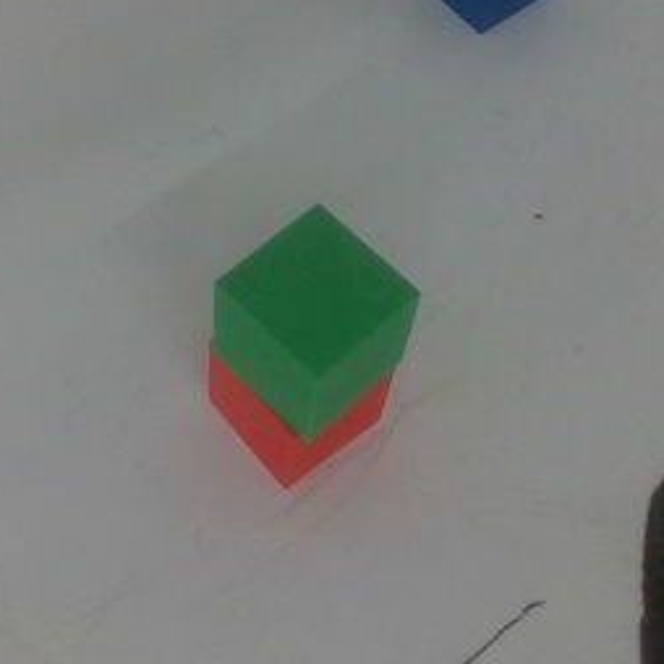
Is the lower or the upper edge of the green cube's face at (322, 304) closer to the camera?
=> Lower.
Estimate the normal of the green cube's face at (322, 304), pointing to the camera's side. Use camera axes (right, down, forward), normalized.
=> x=0.04, y=-0.37, z=-0.93
